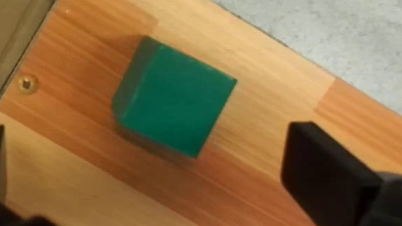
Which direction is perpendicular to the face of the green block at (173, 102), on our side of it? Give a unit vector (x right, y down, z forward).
x=0.19, y=0.25, z=-0.95
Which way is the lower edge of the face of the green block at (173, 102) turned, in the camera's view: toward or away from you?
away
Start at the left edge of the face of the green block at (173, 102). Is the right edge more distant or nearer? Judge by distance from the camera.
more distant
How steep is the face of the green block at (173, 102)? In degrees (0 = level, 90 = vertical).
3 degrees
